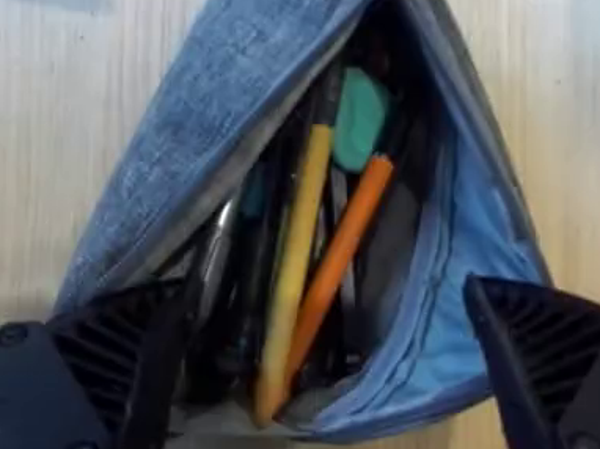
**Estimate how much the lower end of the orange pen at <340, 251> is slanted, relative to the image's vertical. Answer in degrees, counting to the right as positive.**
-25

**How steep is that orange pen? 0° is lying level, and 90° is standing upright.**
10°.

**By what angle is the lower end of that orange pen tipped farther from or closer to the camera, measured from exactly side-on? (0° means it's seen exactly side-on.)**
Closer by 4°.

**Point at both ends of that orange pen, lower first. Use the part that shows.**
<279, 384> and <402, 117>

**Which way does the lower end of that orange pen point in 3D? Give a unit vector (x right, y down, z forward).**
[-0.42, 0.90, -0.08]

